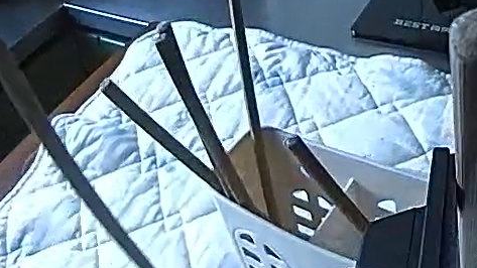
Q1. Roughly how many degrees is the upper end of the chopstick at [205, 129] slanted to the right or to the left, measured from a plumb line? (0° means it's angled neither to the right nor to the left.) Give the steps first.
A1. Ends: upper [157, 25]; lower [258, 230]
Axis, lower to upper (right, down, forward): x=-0.32, y=-0.70, z=-0.64
Up: x=-0.19, y=-0.72, z=-0.67
Result: 7 degrees to the left

